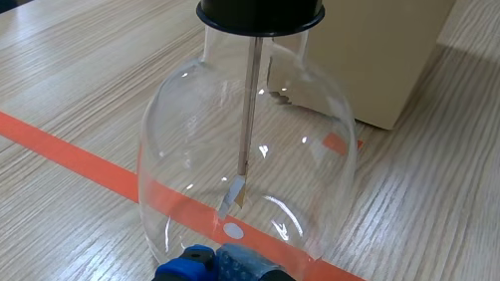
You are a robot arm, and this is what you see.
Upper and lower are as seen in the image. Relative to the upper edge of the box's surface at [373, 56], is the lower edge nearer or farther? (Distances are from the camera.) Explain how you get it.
Normal (right, down, forward): x=-0.45, y=0.46, z=-0.77
Result: farther
